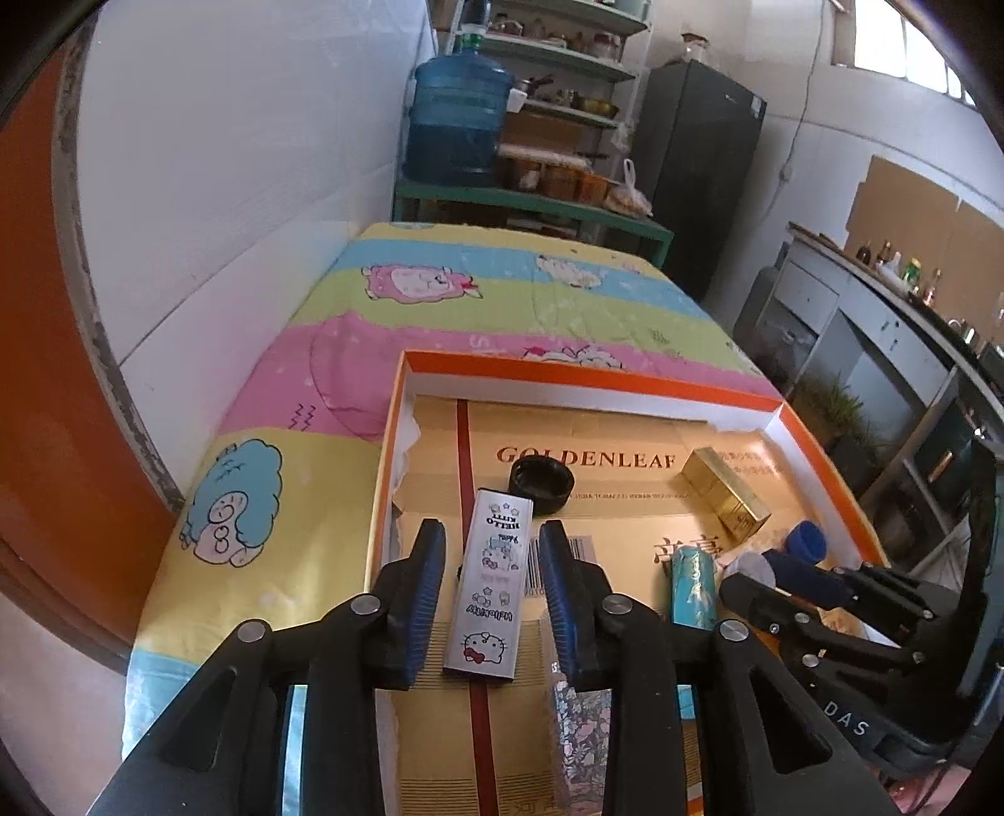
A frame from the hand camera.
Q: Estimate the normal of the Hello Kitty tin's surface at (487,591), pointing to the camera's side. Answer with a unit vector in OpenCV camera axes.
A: (0.21, -0.69, -0.70)
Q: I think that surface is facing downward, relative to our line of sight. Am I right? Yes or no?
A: no
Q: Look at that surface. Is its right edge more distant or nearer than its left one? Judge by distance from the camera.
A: more distant
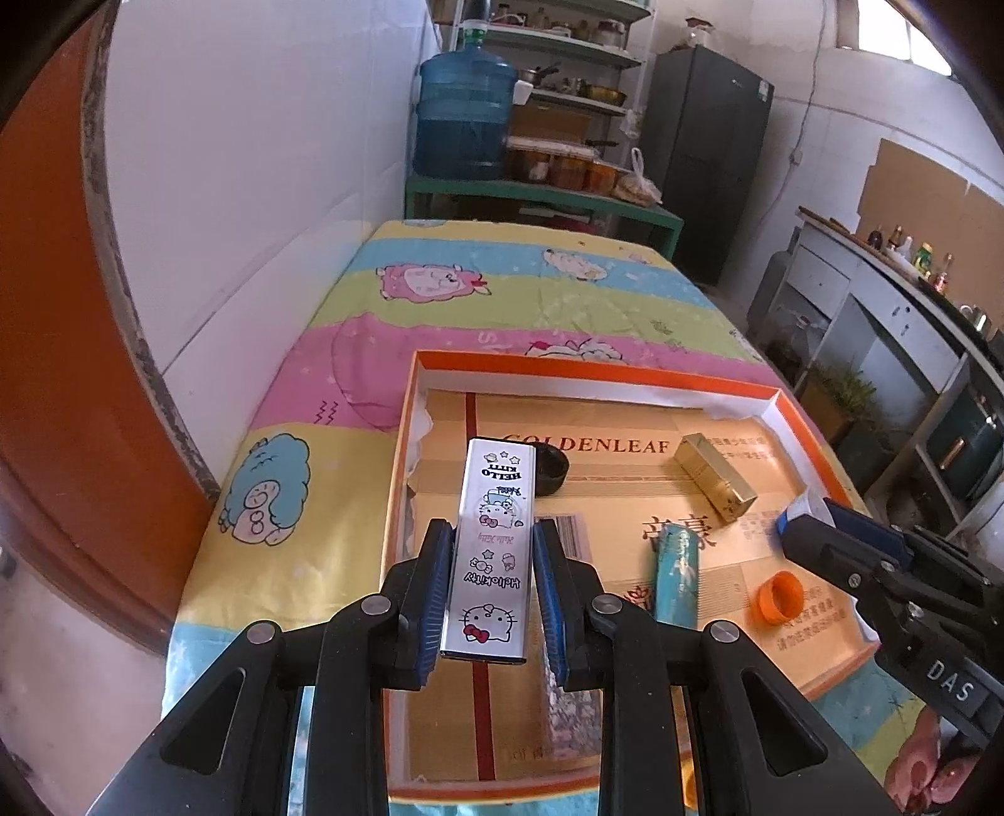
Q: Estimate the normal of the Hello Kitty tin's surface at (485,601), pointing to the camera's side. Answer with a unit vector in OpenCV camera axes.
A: (0.07, -0.62, -0.78)
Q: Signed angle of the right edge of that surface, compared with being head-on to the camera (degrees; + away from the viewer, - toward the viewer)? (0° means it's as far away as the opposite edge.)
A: 2
